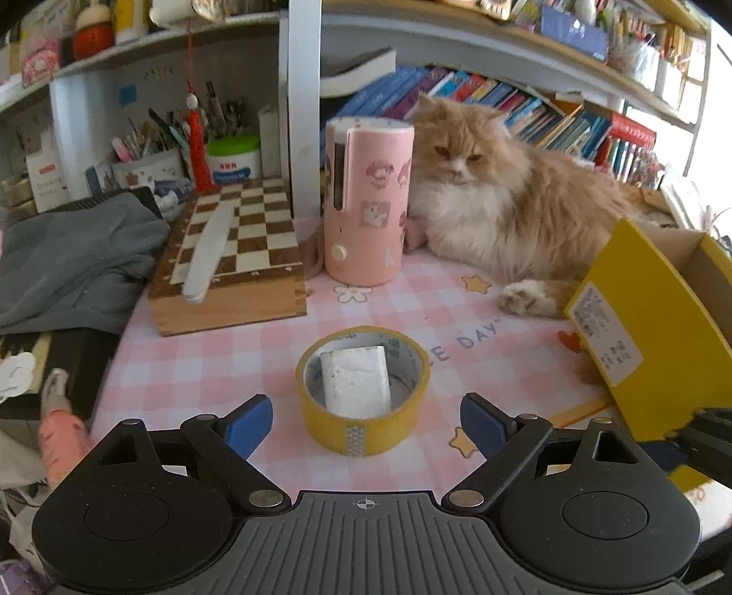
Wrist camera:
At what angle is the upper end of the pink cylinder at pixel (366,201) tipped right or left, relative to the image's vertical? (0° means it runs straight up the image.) 3 degrees right.
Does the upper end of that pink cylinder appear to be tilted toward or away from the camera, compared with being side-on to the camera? Toward the camera.
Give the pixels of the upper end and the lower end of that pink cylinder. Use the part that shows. (371,117) and (362,286)
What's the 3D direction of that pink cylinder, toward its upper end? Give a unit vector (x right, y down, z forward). x=0.04, y=-0.79, z=-0.61
